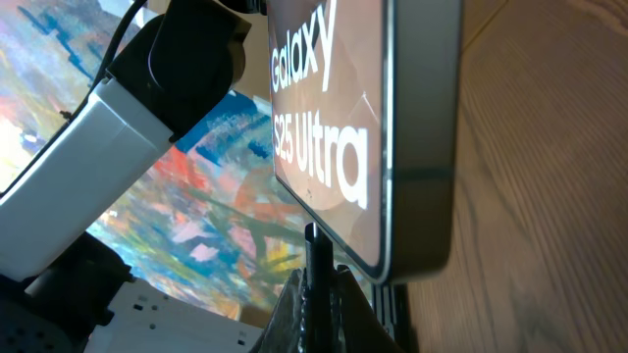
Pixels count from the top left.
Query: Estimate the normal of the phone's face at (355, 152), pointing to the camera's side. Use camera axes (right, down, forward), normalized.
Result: [-0.96, 0.08, -0.28]
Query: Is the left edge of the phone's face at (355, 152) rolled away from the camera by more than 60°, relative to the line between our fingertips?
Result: Yes
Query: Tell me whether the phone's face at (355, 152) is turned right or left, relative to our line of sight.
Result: Left
